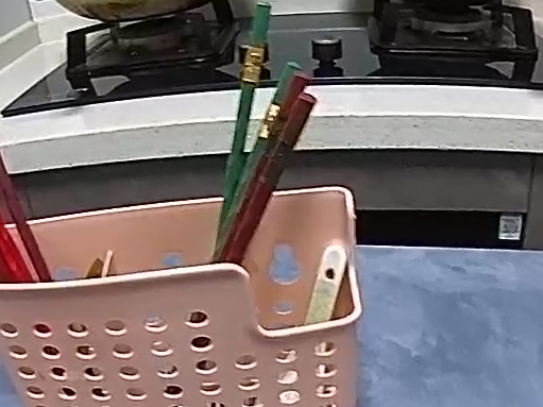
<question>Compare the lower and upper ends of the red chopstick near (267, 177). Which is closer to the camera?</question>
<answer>upper</answer>
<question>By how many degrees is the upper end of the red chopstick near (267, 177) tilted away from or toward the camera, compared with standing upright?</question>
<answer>12° toward</answer>
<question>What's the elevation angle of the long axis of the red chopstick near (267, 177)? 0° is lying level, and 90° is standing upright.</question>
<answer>62°</answer>
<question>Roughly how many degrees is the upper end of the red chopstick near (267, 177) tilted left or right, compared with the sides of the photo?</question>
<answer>25° right</answer>
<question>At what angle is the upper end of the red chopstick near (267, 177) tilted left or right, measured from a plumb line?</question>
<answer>26° right</answer>
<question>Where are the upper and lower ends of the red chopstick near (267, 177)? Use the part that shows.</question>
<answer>(308, 93) and (228, 262)</answer>
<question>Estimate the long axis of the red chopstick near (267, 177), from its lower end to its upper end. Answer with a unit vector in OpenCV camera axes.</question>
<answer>[0.36, -0.74, -0.57]</answer>
